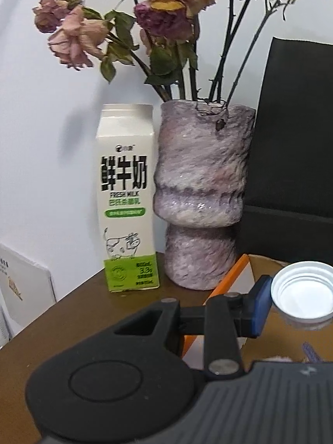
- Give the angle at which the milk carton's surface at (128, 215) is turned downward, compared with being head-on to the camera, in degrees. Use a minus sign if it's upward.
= 16
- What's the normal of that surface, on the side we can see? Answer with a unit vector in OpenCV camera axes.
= (0.14, 0.30, -0.94)
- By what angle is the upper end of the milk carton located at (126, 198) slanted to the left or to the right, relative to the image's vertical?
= 2° left.
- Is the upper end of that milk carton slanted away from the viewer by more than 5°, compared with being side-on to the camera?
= No.
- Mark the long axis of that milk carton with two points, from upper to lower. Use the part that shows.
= (129, 104) and (136, 291)
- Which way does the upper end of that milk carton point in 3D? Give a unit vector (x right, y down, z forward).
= (-0.03, -0.96, -0.29)
